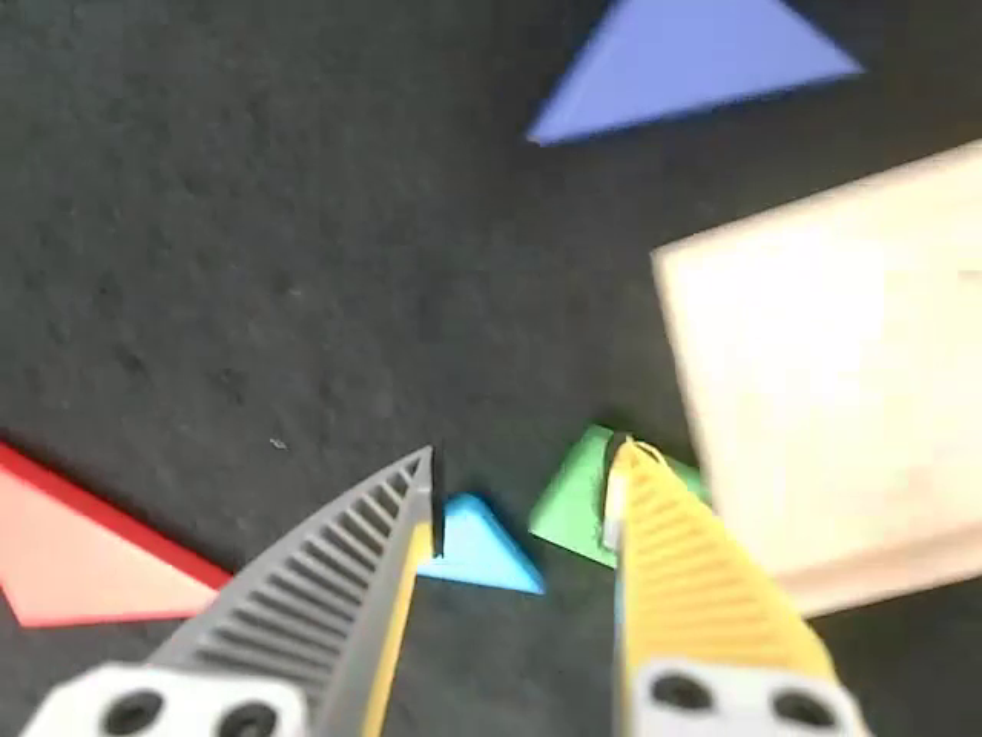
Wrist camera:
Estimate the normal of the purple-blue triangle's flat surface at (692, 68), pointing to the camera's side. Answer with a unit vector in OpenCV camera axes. [0.02, 0.53, -0.85]
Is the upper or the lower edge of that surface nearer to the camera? Upper
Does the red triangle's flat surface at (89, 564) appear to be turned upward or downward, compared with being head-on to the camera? Down
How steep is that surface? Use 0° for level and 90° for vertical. 2°
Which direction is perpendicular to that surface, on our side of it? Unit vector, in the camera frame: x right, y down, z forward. [-0.01, 0.46, -0.89]
